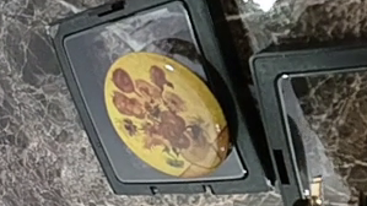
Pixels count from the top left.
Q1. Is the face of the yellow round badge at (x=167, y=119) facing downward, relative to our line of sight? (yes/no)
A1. yes

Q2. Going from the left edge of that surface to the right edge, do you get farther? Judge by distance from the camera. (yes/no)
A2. no

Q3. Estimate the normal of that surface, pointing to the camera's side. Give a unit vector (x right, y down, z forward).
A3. (-0.48, 0.48, -0.74)

